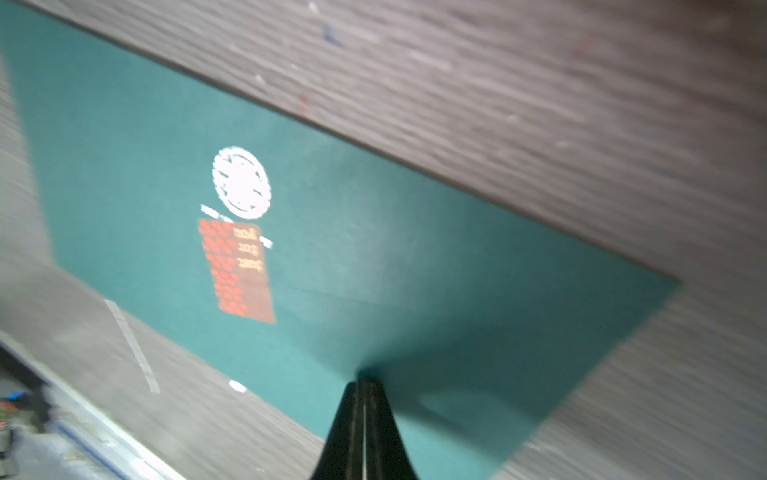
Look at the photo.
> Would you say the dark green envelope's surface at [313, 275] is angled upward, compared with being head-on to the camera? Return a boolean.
false
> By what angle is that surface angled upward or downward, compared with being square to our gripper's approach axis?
up by 4°
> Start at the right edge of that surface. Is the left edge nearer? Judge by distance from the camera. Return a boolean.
false
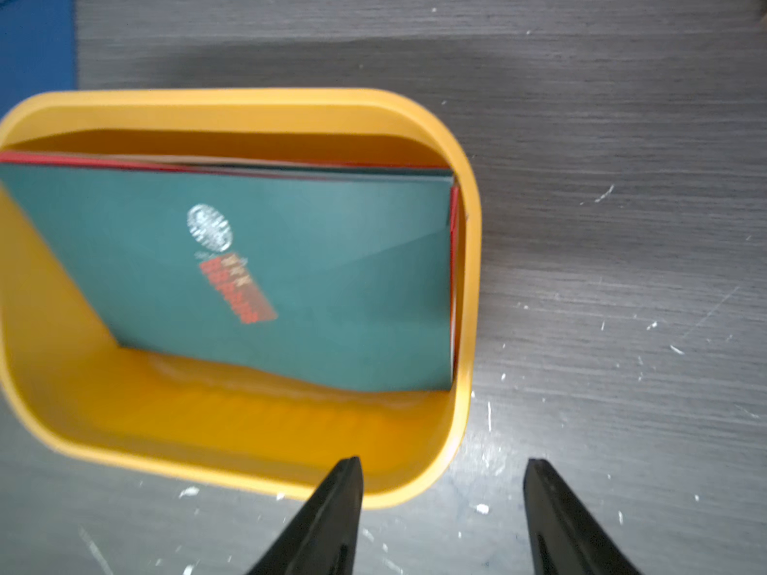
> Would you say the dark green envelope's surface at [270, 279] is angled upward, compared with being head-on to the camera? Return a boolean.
false
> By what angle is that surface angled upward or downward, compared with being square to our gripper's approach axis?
down by 5°
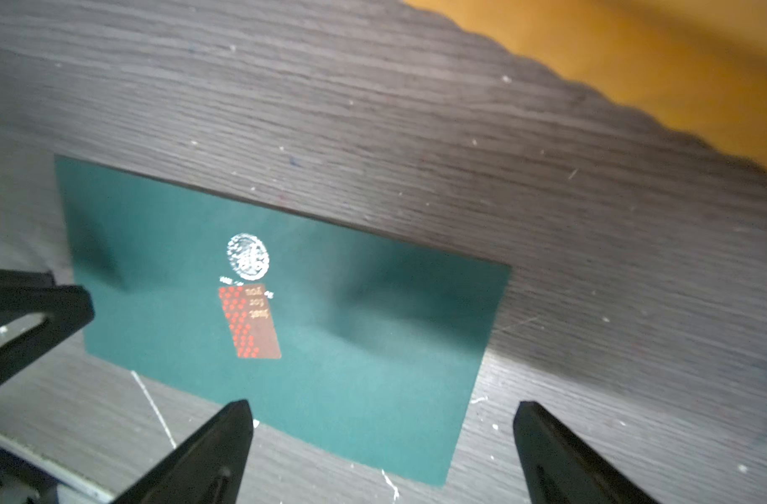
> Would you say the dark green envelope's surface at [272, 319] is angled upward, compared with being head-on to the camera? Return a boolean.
false
